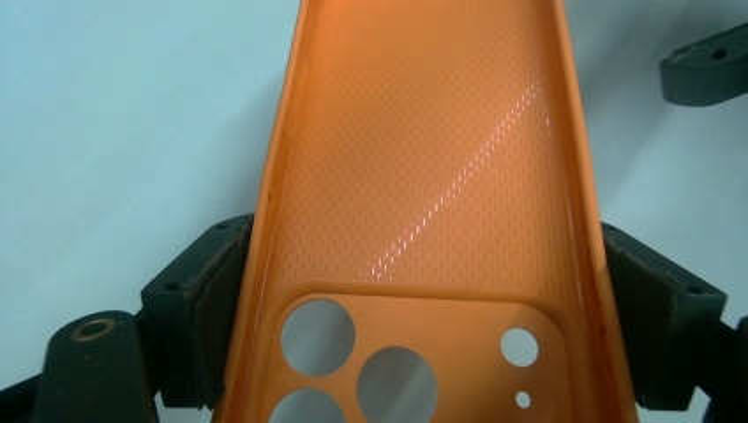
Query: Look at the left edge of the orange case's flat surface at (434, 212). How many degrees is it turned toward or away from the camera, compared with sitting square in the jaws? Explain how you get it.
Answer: Normal (right, down, forward): (-0.08, -0.39, -0.92)
Line between the fingertips: (1.00, 0.00, 0.00)
Result: 4° away.
